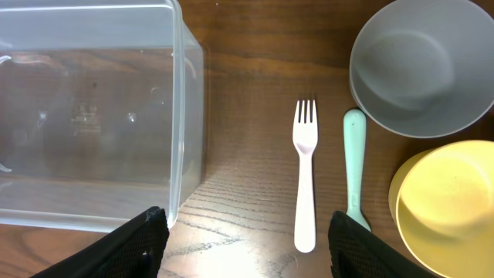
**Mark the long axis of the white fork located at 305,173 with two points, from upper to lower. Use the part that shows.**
305,100 and 305,252

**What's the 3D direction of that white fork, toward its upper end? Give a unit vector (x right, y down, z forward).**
(0.00, -1.00, -0.01)

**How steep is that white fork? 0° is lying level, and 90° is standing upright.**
1°.

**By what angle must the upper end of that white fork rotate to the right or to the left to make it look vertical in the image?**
0°.

